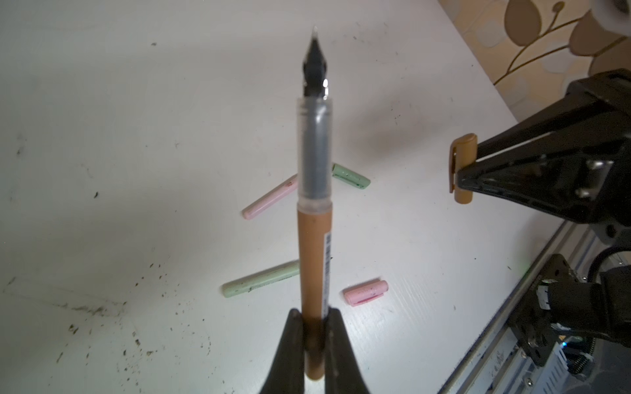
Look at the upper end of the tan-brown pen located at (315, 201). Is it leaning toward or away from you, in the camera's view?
Toward me.
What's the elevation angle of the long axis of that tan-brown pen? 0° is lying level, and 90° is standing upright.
36 degrees.
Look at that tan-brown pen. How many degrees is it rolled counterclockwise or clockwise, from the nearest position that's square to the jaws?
0 degrees.
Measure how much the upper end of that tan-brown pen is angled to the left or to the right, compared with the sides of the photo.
0 degrees.
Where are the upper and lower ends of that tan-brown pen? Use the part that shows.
(315, 28) and (314, 379)
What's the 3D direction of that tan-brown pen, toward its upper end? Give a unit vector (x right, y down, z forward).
(0.00, -0.94, -0.34)
